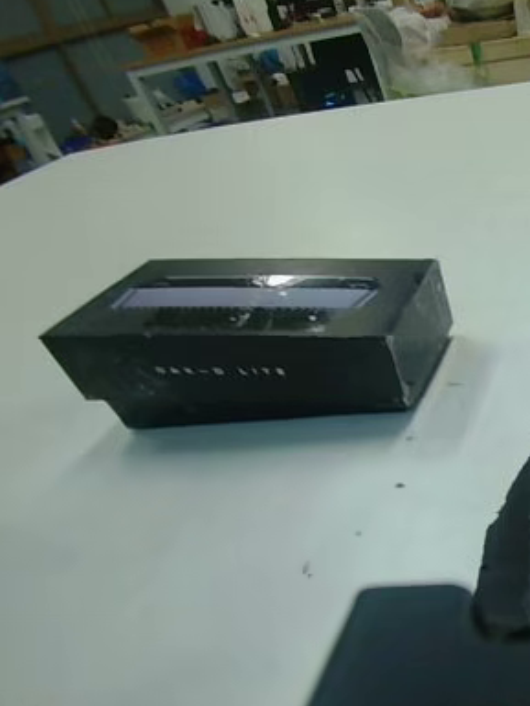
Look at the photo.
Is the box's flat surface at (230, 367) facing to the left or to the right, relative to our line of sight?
Left.
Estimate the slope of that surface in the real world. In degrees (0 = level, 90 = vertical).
82°.
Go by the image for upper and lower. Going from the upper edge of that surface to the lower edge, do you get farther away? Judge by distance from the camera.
Yes.
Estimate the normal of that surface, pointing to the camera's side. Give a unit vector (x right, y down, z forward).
x=-0.49, y=0.47, z=-0.73
